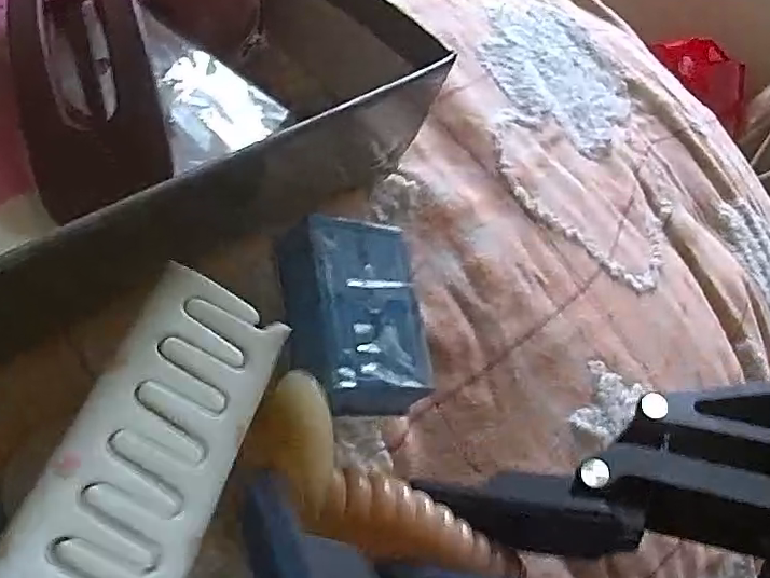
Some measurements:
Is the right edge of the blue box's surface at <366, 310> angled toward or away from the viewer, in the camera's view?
Away.
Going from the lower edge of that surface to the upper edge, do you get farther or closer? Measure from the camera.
Farther.
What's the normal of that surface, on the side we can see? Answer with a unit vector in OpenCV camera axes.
x=0.55, y=-0.46, z=-0.70
